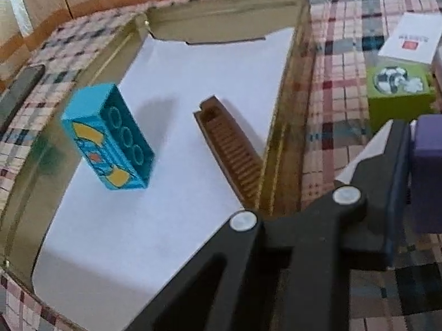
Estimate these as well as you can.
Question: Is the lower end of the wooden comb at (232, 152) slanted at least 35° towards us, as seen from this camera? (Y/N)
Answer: Y

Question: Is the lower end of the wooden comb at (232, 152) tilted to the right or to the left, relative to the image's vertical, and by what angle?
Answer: 27° right

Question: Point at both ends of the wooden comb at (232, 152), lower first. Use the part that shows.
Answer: (260, 203) and (207, 98)

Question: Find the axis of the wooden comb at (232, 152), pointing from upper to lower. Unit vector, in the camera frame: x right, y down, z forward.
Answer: [0.28, 0.62, -0.74]

